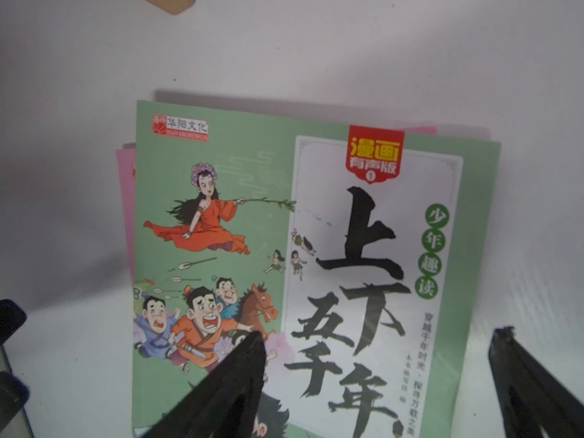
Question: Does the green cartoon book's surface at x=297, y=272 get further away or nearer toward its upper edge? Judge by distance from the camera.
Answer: nearer

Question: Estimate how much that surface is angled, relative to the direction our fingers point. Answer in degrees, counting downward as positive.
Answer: -20

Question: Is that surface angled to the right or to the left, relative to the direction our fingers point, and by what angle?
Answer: left by 12 degrees

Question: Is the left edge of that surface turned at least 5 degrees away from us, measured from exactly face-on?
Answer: yep

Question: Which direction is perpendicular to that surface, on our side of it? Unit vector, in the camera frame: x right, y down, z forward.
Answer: [-0.47, 0.18, -0.86]

